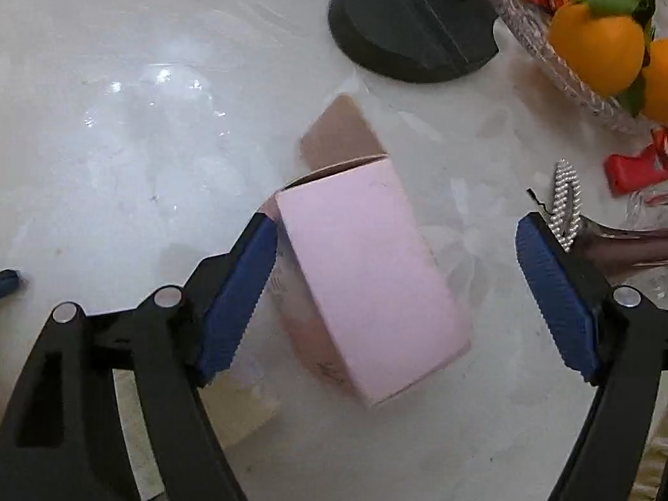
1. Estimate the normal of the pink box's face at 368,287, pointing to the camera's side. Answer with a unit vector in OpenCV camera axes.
(0.29, -0.08, -0.95)
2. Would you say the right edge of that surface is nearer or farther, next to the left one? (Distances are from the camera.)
Farther
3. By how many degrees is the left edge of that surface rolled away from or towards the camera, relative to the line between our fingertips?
Towards by 26°
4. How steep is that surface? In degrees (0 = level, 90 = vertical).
1°
